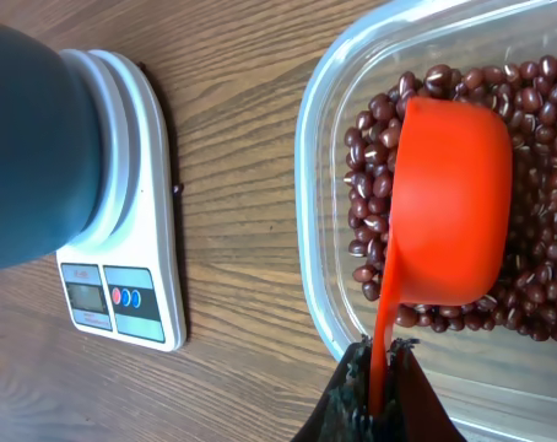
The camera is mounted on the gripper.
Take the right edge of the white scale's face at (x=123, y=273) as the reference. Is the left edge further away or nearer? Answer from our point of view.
Further away.
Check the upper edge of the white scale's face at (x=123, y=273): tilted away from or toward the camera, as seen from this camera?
Toward.
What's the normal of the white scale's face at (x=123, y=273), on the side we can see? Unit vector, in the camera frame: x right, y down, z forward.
x=-0.70, y=0.17, z=-0.69
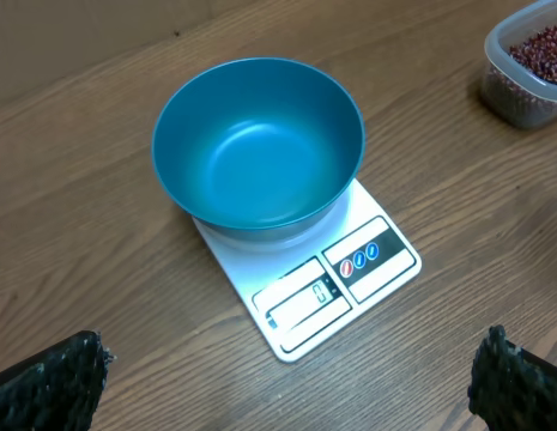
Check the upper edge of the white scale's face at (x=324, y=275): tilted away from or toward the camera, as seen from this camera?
Away.
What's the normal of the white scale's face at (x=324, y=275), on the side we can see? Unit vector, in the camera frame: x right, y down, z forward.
x=0.01, y=-0.37, z=-0.93
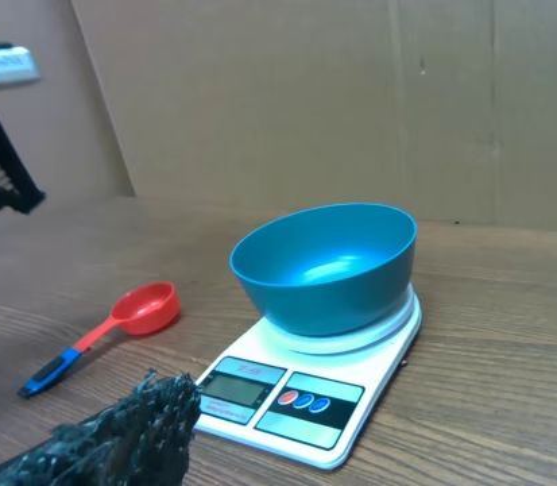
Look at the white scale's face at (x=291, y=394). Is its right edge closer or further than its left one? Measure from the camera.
Closer.
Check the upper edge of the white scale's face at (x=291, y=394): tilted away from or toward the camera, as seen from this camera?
Away.
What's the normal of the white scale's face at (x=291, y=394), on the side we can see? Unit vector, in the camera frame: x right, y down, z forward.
x=-0.28, y=-0.84, z=-0.46
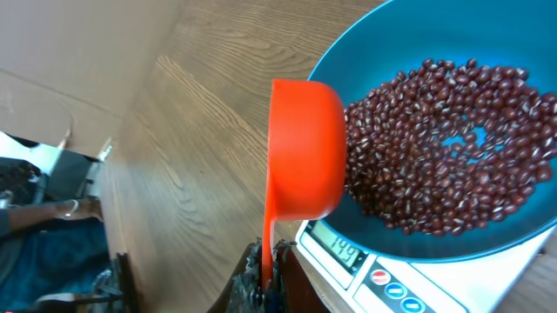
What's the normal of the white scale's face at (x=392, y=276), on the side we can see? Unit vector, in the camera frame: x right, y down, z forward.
x=-0.71, y=-0.20, z=-0.68
